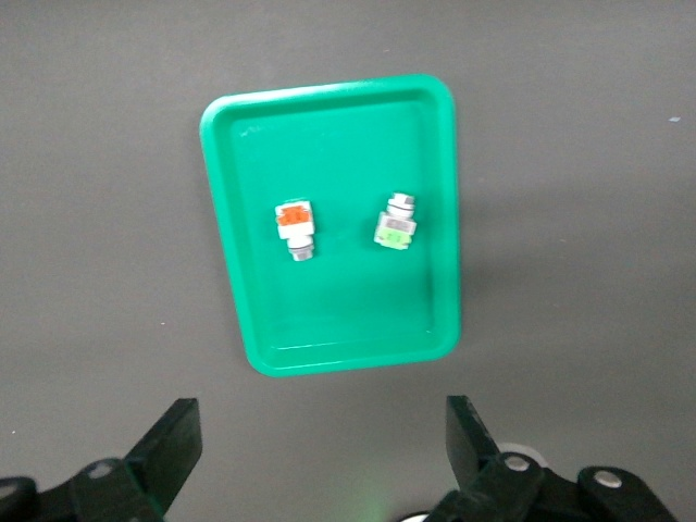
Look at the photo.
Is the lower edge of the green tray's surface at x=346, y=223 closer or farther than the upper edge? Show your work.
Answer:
Normal (right, down, forward): [0.03, 0.31, -0.95]
Result: Farther.
